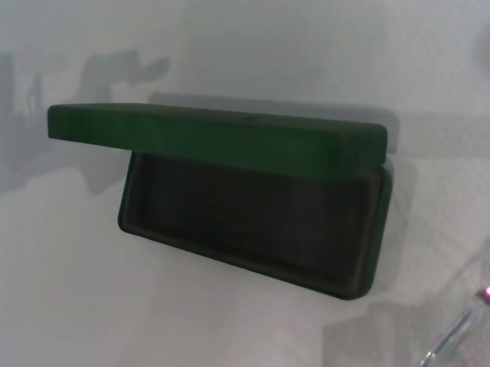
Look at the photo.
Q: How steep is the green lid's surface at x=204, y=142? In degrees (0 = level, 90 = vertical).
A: 6 degrees
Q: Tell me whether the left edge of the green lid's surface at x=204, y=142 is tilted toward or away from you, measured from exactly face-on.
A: away
